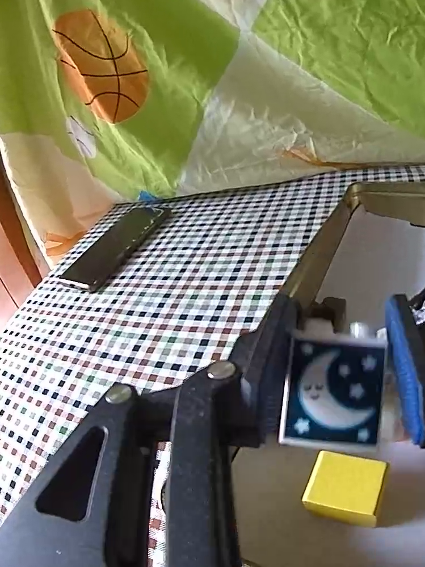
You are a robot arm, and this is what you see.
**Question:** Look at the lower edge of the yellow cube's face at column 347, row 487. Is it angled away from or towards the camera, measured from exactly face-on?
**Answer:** Towards

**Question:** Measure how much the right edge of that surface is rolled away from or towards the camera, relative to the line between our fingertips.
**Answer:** 5° towards

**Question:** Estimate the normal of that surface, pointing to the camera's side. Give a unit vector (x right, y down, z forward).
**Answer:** [-0.27, -0.77, -0.57]

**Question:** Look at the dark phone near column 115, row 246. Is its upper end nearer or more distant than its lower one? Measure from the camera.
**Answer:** More distant

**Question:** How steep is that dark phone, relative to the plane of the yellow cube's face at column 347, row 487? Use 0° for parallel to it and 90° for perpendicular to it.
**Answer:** 2°

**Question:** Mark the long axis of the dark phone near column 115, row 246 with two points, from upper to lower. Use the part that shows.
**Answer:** column 163, row 200 and column 71, row 294

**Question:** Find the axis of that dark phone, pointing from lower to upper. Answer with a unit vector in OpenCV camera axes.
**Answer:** [0.43, -0.66, 0.61]

